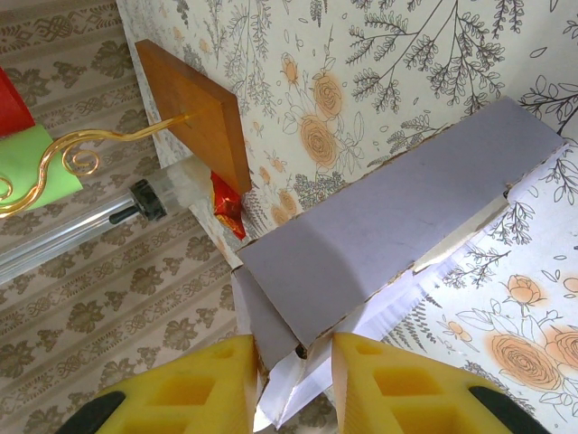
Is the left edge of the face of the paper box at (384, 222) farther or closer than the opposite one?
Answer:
Closer
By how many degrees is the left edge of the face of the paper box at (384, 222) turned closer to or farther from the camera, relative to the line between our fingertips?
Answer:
8 degrees closer
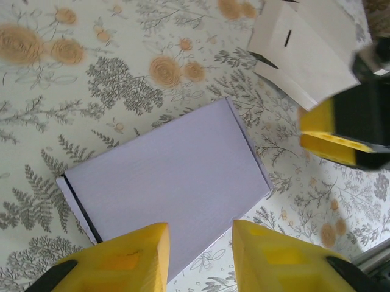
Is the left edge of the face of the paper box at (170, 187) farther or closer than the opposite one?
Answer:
Closer
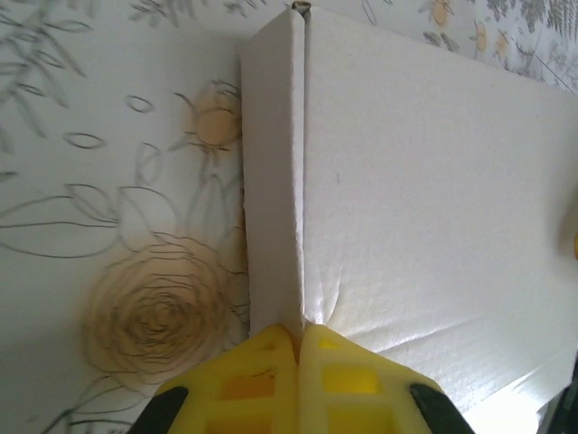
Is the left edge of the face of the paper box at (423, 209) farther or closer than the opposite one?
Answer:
Closer
